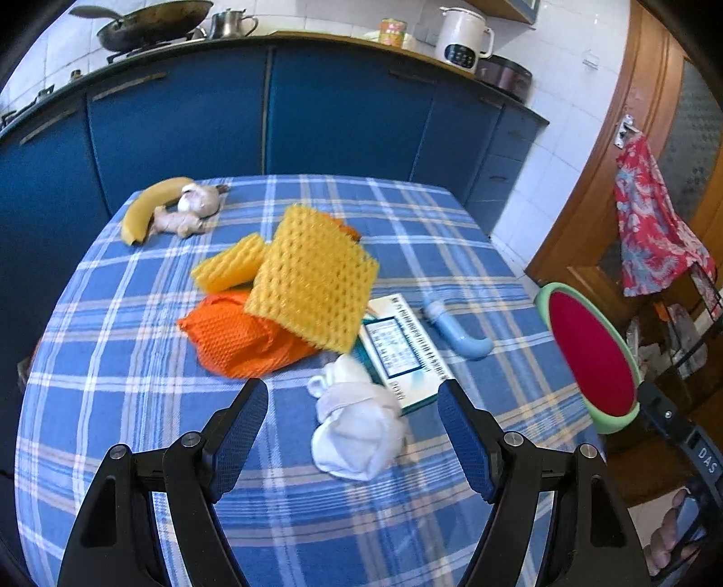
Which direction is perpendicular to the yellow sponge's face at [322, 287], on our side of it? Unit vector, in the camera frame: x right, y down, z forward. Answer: [0.73, -0.08, -0.67]
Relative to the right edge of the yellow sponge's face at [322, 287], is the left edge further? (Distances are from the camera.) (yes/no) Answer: No.
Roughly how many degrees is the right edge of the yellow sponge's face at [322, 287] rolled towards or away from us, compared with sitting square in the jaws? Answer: Away by 45°.
